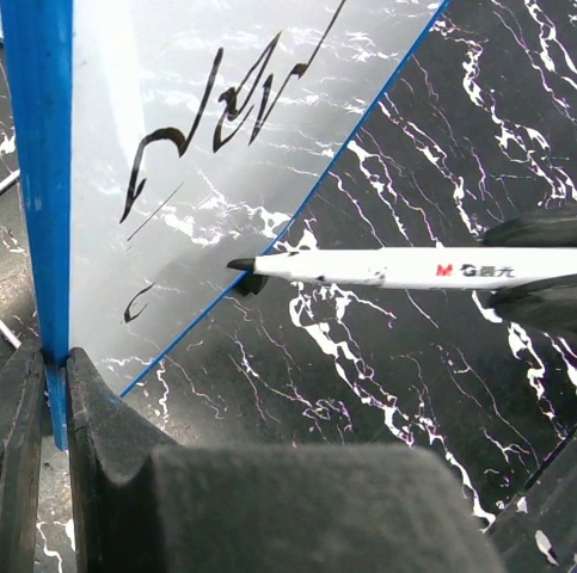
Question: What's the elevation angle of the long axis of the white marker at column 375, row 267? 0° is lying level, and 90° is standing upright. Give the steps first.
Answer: Ends: left column 227, row 264; right column 576, row 272
Axis, right to left (right, down, forward): x=-1.00, y=-0.04, z=0.01
Up: x=0.59, y=-0.21, z=-0.78
Result: 36 degrees

